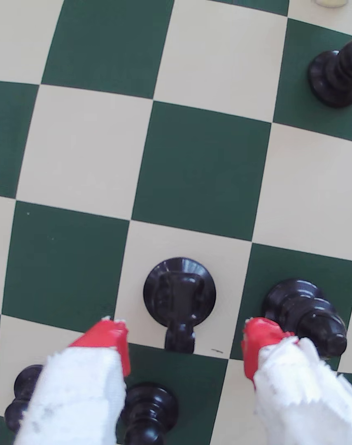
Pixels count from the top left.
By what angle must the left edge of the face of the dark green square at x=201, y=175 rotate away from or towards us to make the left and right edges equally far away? turn it away from us by 3 deg
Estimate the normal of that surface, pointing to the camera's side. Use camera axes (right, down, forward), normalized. (0.01, 0.02, -1.00)
